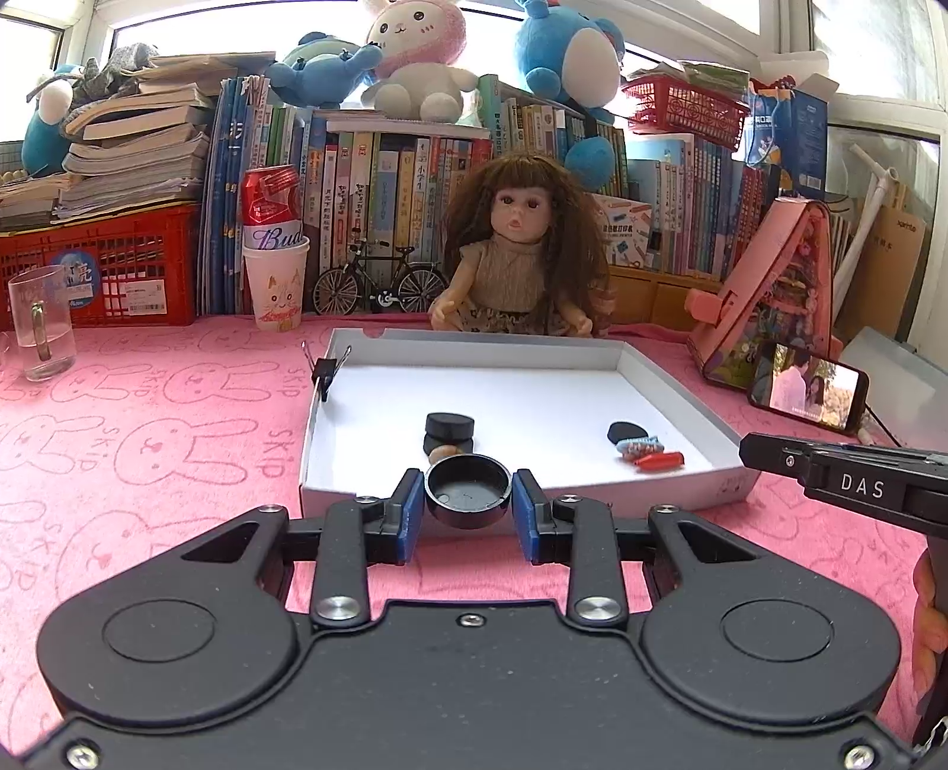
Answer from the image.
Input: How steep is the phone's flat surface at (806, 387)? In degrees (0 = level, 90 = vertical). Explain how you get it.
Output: Normal (right, down, forward): x=-0.34, y=0.03, z=-0.94
Up: x=0.12, y=-0.89, z=-0.44
Result: 70°.
